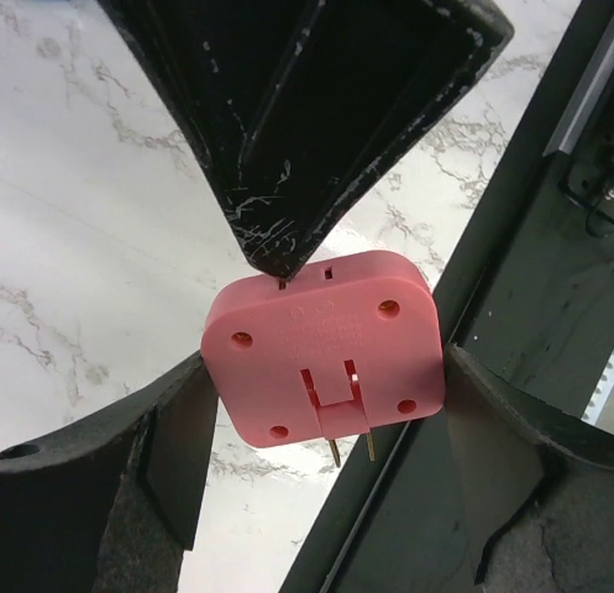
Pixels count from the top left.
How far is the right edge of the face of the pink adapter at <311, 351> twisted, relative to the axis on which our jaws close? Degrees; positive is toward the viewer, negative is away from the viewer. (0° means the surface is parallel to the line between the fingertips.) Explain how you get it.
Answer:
Normal (right, down, forward): x=-0.01, y=0.50, z=-0.87
Line between the fingertips: x=1.00, y=-0.01, z=-0.07
Result: -2
